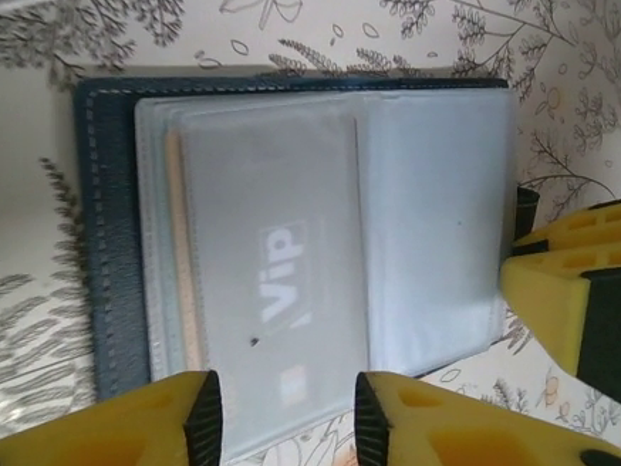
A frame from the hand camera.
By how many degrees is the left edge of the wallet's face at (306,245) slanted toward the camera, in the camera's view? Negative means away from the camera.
36
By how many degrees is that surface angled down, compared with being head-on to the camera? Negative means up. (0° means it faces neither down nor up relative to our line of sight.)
13
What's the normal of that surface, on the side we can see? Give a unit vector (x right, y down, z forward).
x=0.58, y=0.17, z=-0.80
